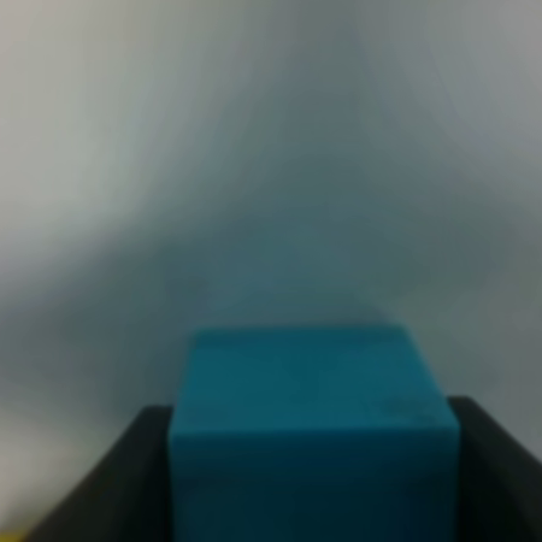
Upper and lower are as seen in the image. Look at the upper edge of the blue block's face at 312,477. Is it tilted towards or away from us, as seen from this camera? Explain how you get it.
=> Normal (right, down, forward): [0.04, 0.23, -0.97]
Result: Towards us.
